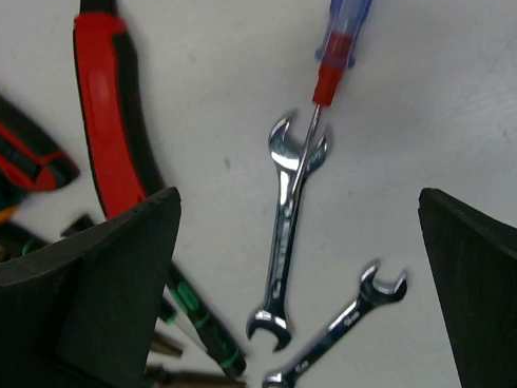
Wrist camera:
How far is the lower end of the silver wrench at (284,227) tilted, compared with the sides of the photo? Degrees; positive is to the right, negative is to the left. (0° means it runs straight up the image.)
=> -8
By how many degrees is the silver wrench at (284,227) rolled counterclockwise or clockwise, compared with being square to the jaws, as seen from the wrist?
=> 10 degrees CW.
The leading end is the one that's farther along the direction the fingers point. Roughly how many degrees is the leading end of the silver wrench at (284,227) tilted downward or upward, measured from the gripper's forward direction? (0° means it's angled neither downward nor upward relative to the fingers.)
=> 61 degrees up.
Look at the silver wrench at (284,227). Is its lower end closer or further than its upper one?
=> Further.
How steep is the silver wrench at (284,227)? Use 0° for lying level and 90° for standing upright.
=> 0 degrees.
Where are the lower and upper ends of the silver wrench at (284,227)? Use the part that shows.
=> (266,350) and (300,116)
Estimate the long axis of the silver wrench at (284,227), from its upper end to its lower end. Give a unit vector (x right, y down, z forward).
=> (-0.10, 0.88, 0.47)
